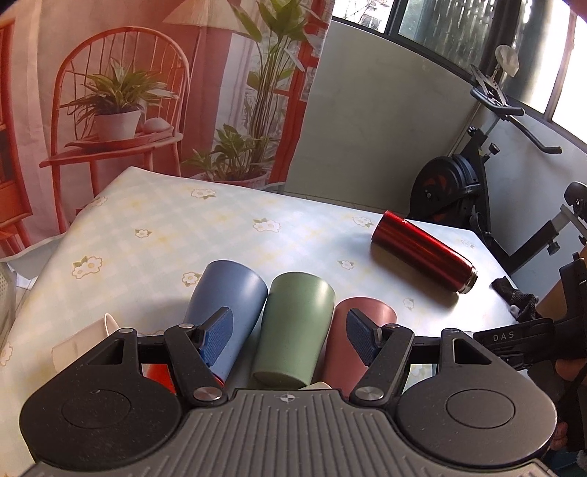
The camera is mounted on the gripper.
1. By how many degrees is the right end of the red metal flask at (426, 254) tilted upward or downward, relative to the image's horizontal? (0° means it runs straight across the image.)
34° downward
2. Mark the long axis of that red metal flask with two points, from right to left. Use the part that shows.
(472, 286) and (378, 223)
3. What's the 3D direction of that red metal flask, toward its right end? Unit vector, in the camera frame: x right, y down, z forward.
x=0.78, y=0.52, z=-0.36
